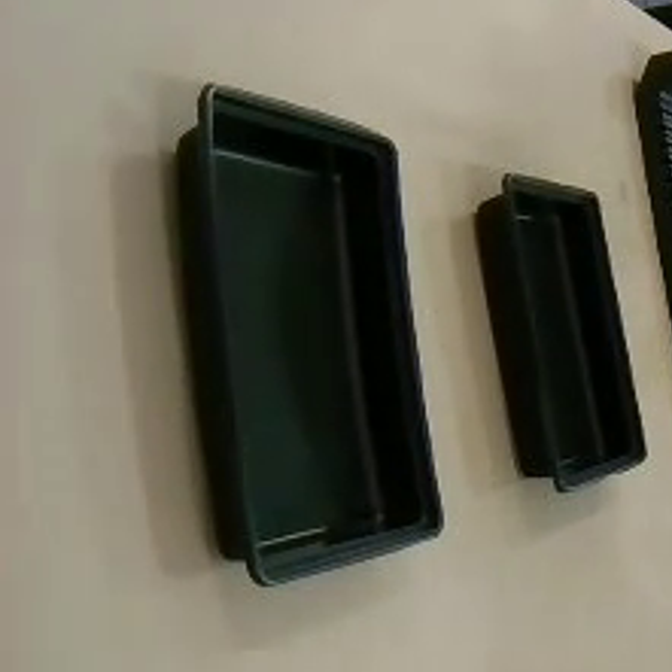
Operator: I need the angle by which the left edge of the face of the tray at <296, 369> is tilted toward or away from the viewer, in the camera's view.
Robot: 50 deg toward the viewer
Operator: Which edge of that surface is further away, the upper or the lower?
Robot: The upper edge
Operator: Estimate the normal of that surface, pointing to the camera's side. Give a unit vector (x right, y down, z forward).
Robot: x=0.78, y=-0.20, z=-0.59
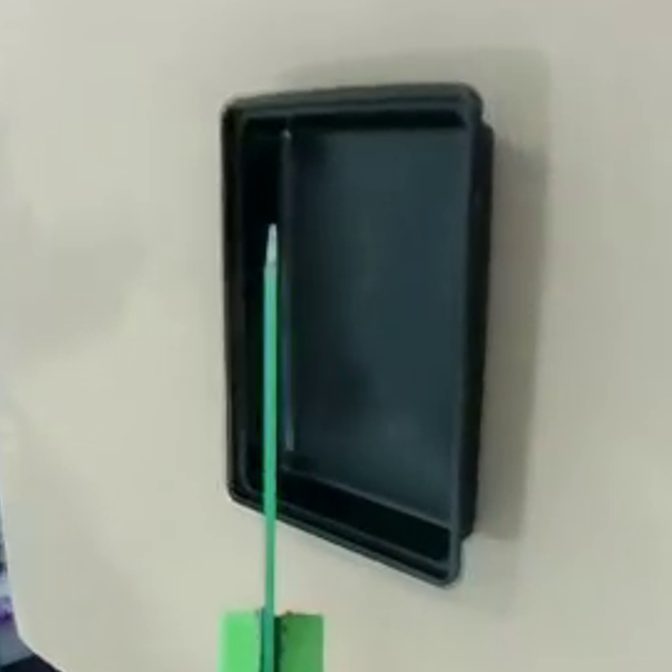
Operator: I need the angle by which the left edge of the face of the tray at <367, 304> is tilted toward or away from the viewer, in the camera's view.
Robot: 40 deg away from the viewer
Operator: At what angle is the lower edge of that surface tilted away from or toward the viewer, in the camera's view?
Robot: 7 deg away from the viewer
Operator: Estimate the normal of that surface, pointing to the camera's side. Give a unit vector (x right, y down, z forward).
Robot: x=-0.67, y=0.12, z=-0.73
